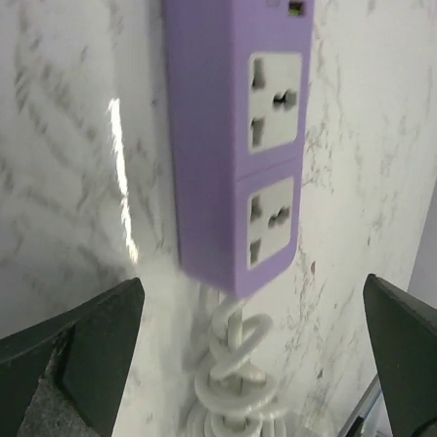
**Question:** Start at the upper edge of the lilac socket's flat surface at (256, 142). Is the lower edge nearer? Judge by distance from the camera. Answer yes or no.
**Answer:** No.

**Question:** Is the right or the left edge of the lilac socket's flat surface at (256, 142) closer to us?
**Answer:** The left edge.

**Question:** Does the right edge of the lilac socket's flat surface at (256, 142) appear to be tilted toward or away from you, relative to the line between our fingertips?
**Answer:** Away from me.

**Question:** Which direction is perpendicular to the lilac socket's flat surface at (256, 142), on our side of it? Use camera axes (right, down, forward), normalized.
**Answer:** x=0.71, y=0.25, z=-0.65

